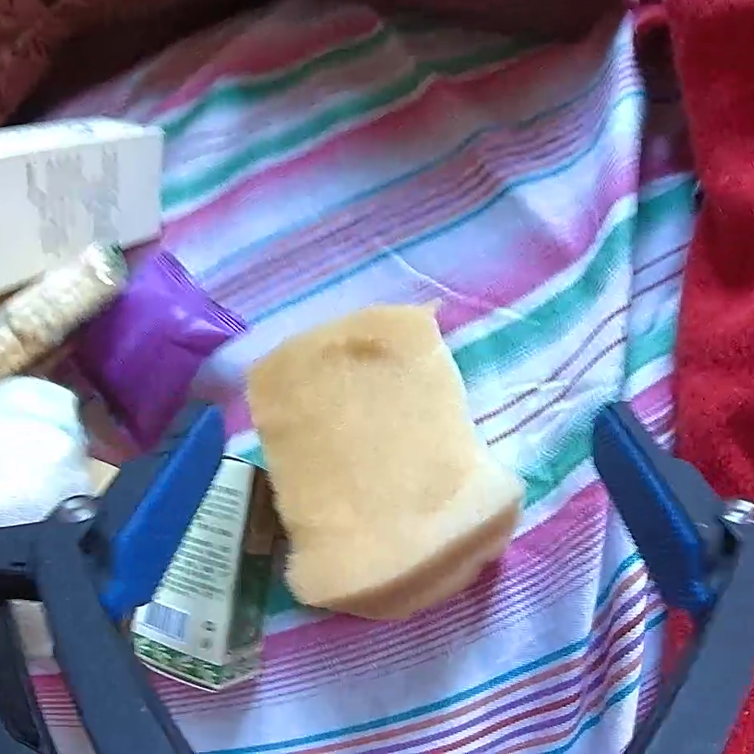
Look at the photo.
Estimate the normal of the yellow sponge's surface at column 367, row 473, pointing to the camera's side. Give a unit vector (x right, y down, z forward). [-0.28, -0.24, -0.93]
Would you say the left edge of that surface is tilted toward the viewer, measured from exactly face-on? no
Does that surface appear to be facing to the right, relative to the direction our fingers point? no
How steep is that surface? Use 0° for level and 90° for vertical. 6 deg
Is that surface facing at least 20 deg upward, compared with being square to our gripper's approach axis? yes
